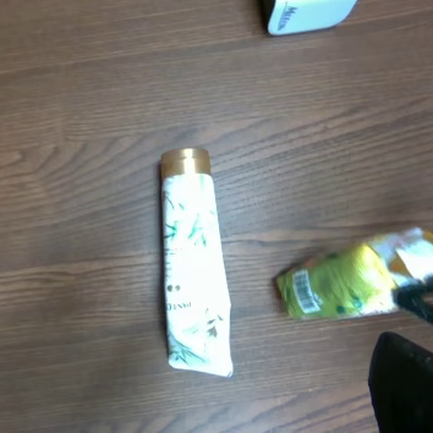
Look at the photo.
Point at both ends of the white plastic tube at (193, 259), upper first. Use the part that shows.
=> (185, 149) and (201, 376)
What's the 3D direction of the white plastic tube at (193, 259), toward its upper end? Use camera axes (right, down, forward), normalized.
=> [-0.08, -0.99, 0.13]
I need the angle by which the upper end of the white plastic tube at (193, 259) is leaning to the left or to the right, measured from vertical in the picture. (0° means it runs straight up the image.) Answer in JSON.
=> {"direction": "left", "degrees": 4}
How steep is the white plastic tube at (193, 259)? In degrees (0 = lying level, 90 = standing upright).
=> 1 degree
